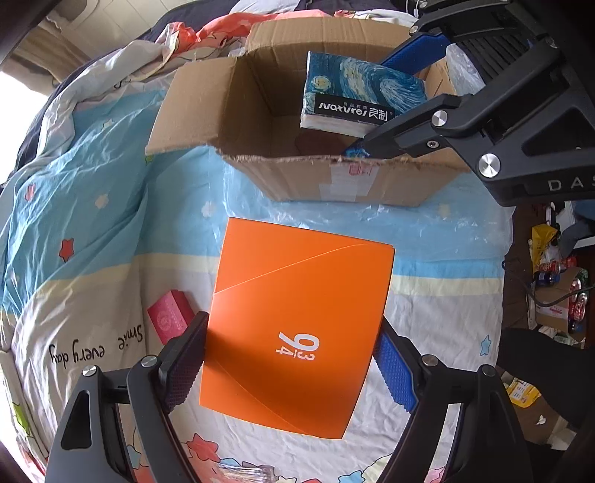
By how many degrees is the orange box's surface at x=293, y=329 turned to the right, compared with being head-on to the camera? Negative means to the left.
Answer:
-5
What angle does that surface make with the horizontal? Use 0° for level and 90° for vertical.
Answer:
4°
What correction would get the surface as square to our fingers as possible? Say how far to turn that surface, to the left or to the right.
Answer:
turn it right by 7°
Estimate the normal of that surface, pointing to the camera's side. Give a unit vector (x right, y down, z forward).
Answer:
[-0.07, -0.15, -0.99]
